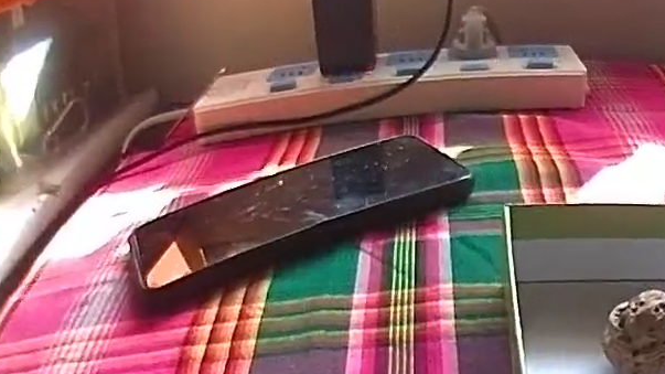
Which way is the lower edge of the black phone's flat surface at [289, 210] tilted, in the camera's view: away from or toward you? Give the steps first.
Normal (right, down, forward): (-0.15, -0.89, -0.42)
Result: Toward me.

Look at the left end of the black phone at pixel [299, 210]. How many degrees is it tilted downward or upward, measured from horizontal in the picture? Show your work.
Ends: left [137, 278]; right [468, 157]
Result: 20 degrees downward.

